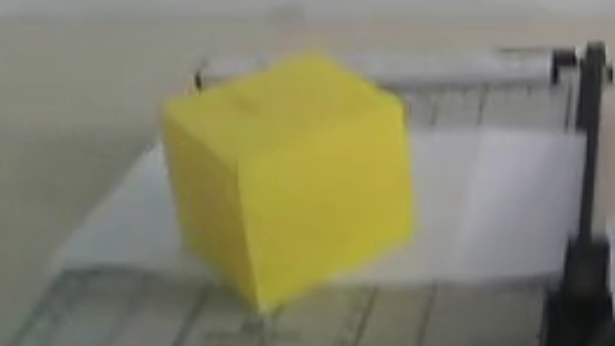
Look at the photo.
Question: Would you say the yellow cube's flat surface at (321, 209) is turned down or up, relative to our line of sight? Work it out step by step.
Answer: Normal (right, down, forward): (0.49, 0.41, -0.77)
Result: down

